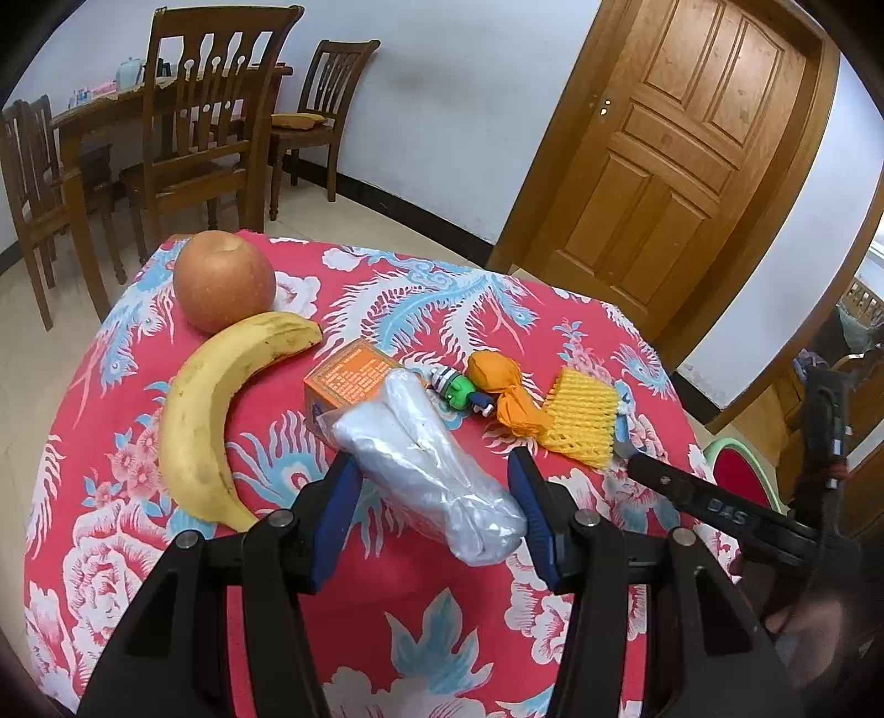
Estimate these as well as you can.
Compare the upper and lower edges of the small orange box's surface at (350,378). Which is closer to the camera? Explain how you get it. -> Normal (right, down, forward): (0.28, -0.67, -0.68)
Result: lower
